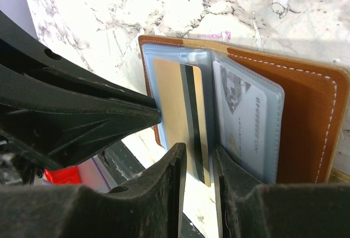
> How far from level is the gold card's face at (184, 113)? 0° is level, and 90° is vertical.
3 degrees
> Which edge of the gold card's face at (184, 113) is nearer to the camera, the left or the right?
right
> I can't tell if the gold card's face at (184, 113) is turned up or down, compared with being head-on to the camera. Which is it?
down
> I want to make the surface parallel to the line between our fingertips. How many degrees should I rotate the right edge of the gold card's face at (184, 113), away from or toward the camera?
turn it 46 degrees away from the camera
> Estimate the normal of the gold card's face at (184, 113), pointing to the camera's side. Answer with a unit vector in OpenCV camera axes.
(-0.80, 0.35, -0.49)
